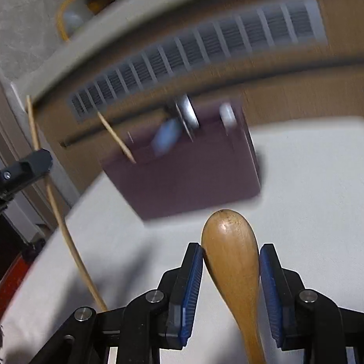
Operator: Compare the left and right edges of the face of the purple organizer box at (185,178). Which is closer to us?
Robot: the right edge
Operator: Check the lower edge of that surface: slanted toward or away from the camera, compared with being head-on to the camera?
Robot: away from the camera
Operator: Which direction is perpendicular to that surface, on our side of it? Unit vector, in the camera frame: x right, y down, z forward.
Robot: (-0.20, 0.63, -0.75)
